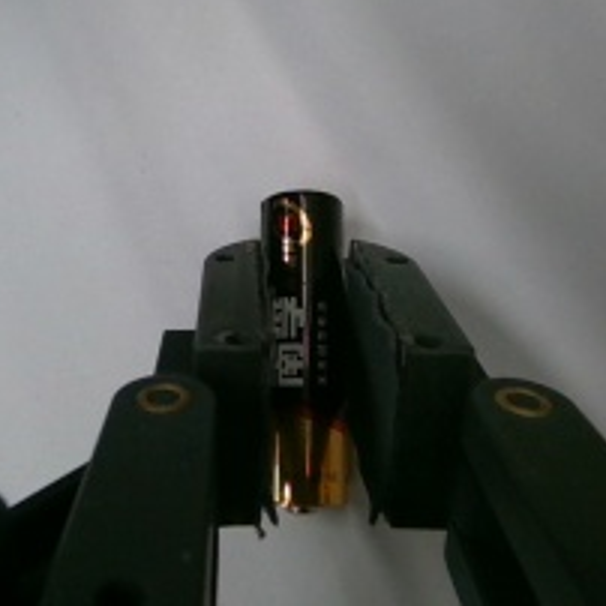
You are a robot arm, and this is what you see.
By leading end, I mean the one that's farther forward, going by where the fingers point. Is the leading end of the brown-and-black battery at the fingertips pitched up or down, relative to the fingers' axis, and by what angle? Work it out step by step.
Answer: Ends: upper (x=302, y=192); lower (x=315, y=511)
Axis, lower to upper (right, down, forward): (-0.04, -0.99, 0.11)
Fingers: (-0.10, -0.38, 0.92)
Result: Up by 61 degrees
